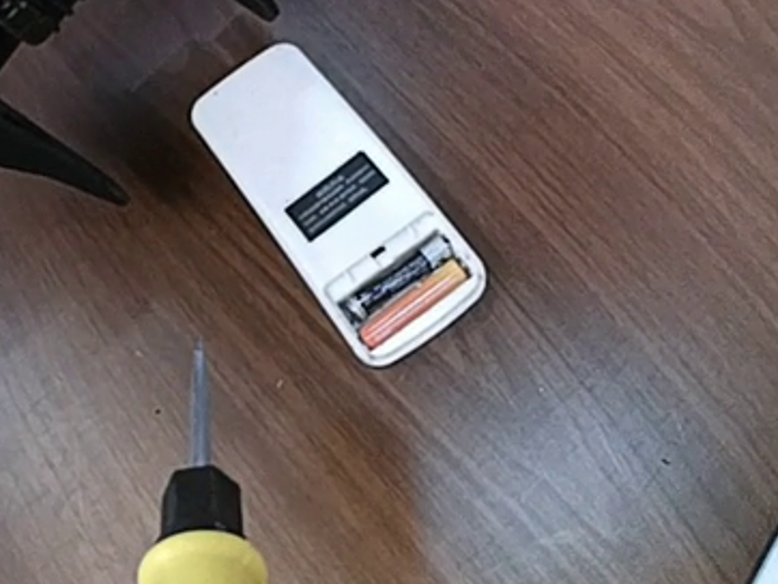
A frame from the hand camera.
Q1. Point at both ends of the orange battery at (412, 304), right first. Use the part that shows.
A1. (463, 266) and (361, 341)

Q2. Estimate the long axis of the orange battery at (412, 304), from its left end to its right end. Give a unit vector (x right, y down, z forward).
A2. x=0.81, y=-0.58, z=0.07

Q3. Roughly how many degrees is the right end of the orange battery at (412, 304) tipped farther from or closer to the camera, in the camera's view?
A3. 5 degrees farther.

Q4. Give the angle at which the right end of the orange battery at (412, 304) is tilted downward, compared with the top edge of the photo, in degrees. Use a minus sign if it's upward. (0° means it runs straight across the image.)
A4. -36

